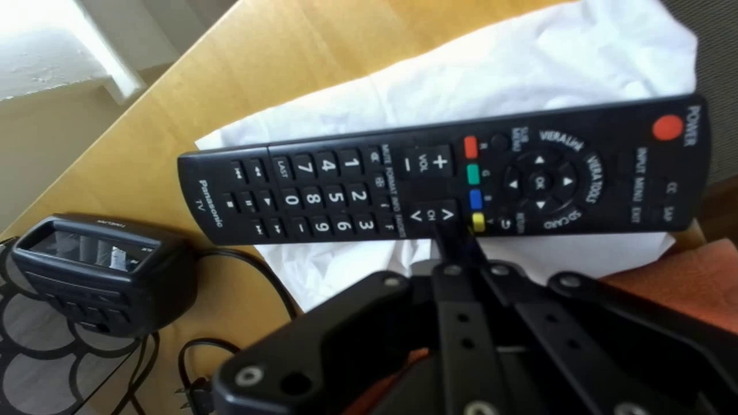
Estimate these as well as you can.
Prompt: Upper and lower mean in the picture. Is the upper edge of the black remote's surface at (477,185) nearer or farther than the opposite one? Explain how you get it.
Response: Normal (right, down, forward): x=-0.27, y=0.43, z=-0.86
Result: Nearer

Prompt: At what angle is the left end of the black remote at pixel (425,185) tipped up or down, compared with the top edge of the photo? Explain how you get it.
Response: Ends: left (181,204); right (711,163)
Result: 4° down

